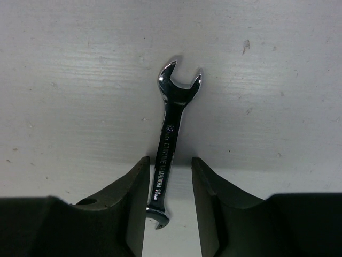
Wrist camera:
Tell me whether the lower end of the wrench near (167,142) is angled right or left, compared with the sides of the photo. Left.
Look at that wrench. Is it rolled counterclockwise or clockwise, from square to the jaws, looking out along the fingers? Clockwise.
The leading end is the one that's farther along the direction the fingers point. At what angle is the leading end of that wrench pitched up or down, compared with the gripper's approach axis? Up by 73°.
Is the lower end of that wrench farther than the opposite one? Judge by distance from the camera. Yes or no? Yes.
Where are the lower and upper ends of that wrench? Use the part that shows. (151,228) and (183,59)
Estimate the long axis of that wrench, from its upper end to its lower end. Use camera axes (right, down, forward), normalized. x=-0.16, y=0.85, z=0.51
